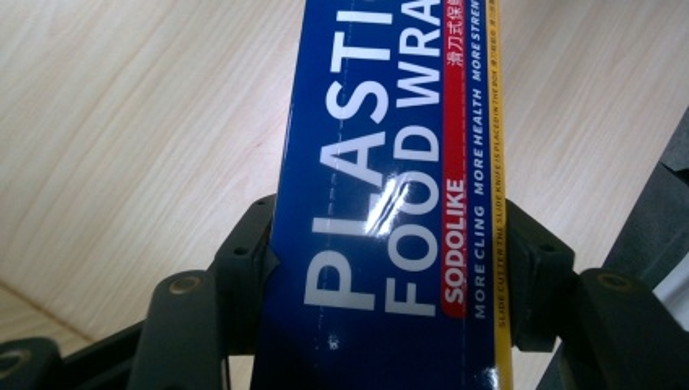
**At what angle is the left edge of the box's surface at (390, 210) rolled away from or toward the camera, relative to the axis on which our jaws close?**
2° away

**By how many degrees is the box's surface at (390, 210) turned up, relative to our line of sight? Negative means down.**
13

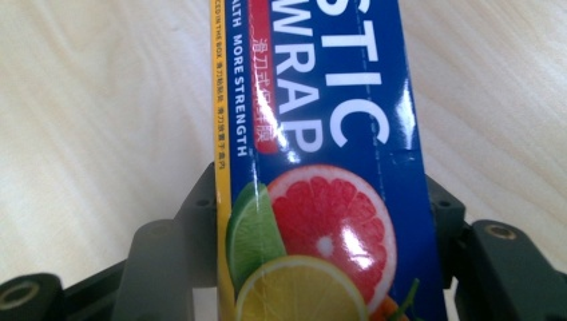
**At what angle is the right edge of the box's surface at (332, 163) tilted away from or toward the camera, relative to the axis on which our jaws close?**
3° away

